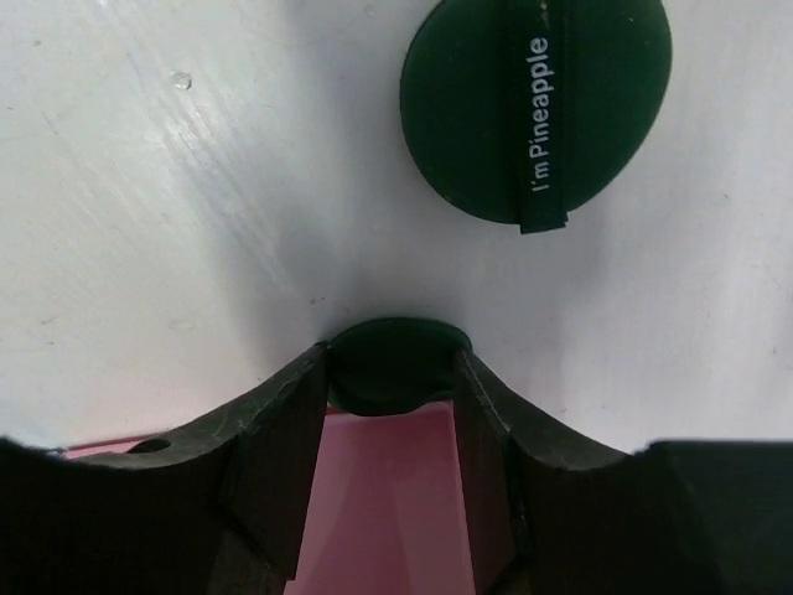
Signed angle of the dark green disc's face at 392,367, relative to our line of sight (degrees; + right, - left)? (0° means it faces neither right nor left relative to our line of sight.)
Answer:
0
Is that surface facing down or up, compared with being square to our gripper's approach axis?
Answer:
Up.
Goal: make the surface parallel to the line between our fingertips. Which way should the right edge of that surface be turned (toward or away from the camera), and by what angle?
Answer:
Turn it 2° toward the camera.
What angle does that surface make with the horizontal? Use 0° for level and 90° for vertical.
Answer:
11°.
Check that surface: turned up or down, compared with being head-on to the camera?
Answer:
Down.
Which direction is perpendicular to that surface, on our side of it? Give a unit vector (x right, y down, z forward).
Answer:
(0.00, 0.55, -0.83)
